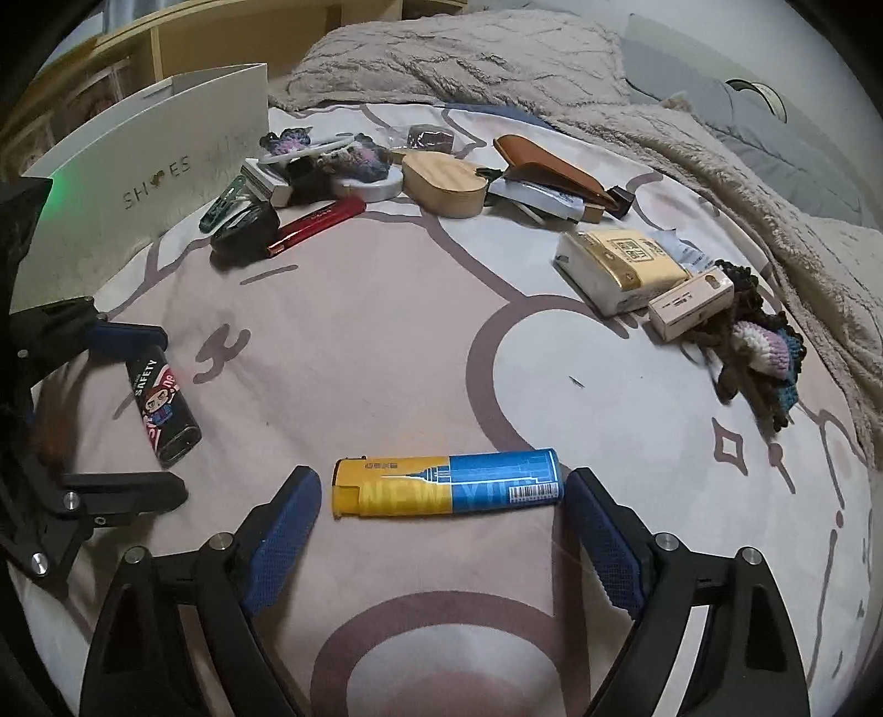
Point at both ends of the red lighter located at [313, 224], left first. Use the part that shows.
[264, 251] and [364, 200]
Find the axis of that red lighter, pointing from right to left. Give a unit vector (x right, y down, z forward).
x=-0.63, y=0.58, z=-0.51
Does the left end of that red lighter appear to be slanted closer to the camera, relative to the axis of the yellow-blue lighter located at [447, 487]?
yes
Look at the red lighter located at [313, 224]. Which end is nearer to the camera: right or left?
the left end
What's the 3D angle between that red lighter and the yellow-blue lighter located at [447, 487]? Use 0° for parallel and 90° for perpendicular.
48 deg
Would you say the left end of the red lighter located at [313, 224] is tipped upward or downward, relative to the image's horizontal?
downward
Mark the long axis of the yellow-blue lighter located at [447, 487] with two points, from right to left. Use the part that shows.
[563, 478] and [331, 486]
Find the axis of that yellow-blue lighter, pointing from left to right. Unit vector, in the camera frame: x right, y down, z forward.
x=1.00, y=-0.01, z=0.06
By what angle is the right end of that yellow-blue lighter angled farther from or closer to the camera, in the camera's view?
4 deg farther from the camera
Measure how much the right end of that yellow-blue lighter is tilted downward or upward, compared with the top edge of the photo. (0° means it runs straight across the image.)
2 deg upward
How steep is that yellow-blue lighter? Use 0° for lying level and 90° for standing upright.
2 deg
